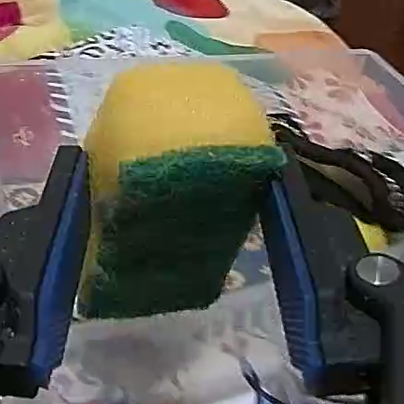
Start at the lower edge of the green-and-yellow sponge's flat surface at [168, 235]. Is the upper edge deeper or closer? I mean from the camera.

closer

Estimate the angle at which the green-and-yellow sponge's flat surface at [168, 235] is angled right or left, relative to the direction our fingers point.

10° right

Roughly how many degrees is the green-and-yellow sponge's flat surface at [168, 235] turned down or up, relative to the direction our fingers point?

19° down

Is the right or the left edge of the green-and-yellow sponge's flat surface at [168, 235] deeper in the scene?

right

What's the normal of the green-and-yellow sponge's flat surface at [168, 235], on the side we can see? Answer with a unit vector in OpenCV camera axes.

x=0.21, y=0.78, z=-0.59

